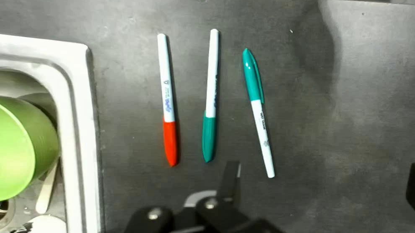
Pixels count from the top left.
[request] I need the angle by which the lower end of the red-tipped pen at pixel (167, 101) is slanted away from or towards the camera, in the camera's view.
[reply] 4 degrees away.
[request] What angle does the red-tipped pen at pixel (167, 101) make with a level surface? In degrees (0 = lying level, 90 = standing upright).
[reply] 2 degrees.
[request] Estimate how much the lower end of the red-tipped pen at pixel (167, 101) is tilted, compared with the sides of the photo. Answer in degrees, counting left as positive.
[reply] -4
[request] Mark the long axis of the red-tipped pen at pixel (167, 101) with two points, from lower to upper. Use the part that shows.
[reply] (172, 166) and (162, 33)
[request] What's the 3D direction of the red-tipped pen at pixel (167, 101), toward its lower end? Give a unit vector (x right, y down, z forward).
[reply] (0.04, 0.99, 0.12)
